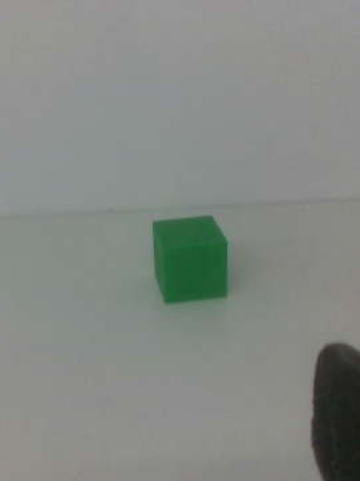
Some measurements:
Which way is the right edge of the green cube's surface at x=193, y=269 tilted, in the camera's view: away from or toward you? Away.
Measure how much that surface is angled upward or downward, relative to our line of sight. 29 degrees down.
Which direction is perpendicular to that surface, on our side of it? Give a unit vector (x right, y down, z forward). (0.20, 0.44, -0.88)
